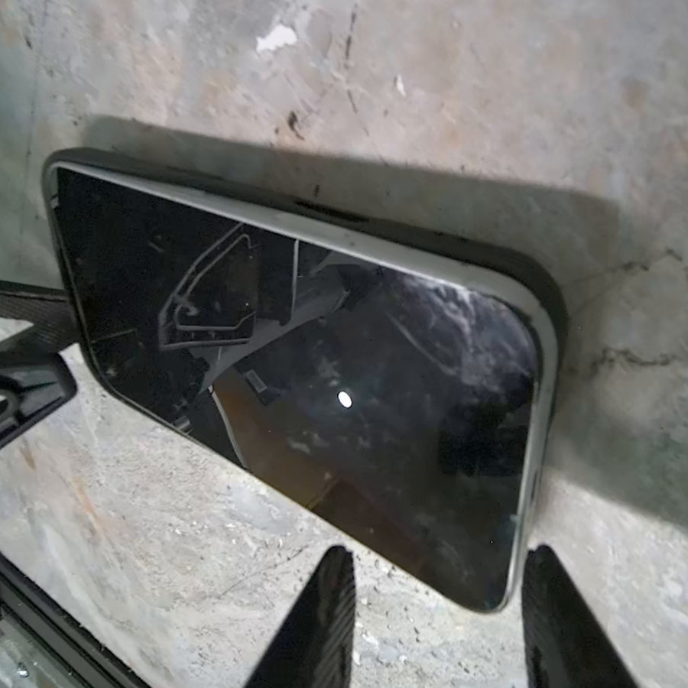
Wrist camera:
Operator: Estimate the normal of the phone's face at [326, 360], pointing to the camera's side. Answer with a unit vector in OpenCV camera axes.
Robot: (-0.59, 0.42, -0.69)
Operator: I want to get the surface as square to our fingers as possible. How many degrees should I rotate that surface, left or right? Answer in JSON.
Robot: {"turn": "right", "degrees": 28}
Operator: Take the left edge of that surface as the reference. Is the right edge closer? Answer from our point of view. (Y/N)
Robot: Y
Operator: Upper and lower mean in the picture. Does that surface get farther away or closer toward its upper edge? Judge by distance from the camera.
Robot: Closer.
